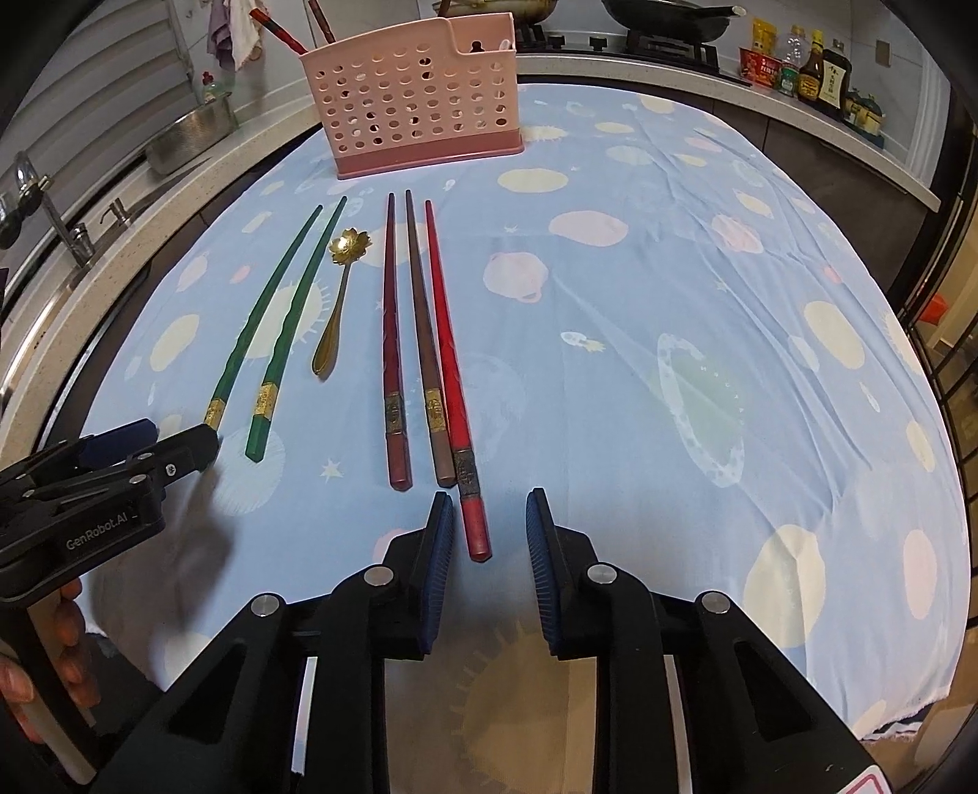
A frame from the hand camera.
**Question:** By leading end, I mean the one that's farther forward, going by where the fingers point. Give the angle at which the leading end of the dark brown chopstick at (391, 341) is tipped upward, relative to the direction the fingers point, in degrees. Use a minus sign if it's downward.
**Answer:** 42

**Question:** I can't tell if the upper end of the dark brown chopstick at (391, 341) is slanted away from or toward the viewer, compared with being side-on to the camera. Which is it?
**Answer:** Away from the viewer

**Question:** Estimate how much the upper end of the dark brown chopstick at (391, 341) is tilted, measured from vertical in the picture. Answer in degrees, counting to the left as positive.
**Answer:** 2

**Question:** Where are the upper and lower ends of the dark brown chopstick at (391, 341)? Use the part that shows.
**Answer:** (391, 193) and (401, 491)

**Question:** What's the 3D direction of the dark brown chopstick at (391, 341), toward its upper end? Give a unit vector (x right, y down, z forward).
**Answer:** (-0.19, -0.80, 0.57)

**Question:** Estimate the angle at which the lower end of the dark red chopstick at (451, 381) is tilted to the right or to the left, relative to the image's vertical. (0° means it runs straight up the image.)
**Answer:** 9° to the right

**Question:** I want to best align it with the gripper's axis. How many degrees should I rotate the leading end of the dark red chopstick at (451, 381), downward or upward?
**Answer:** Turn it 42° downward

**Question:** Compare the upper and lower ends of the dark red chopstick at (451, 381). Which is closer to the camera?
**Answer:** The lower end

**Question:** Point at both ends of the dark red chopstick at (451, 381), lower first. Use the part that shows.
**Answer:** (482, 562) and (427, 200)

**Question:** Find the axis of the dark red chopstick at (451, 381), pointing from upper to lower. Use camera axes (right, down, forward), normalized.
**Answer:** (0.18, 0.81, -0.56)

